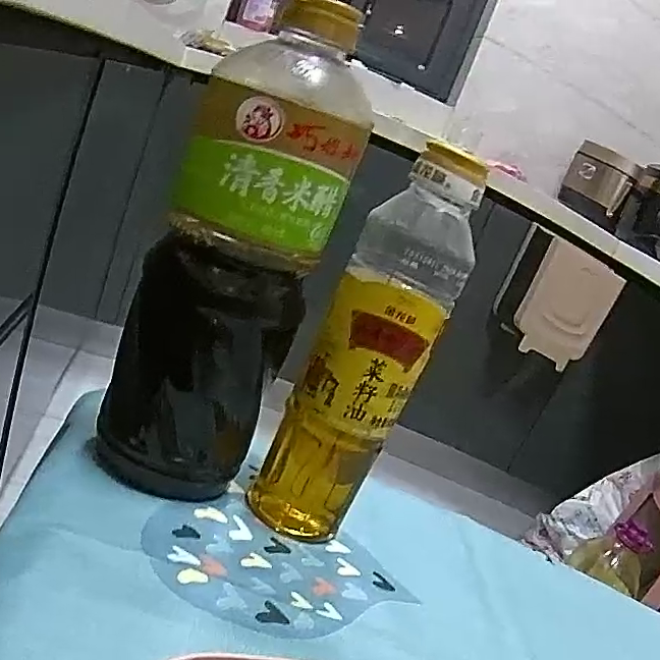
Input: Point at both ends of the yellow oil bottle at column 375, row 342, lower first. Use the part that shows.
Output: column 280, row 535 and column 464, row 152
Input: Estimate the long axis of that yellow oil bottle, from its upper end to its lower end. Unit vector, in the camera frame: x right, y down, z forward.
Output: [-0.41, 0.89, 0.19]
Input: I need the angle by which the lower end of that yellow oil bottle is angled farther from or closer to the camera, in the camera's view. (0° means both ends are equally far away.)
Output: farther from the camera by 11°
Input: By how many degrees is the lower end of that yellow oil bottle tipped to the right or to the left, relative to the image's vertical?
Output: to the left by 26°
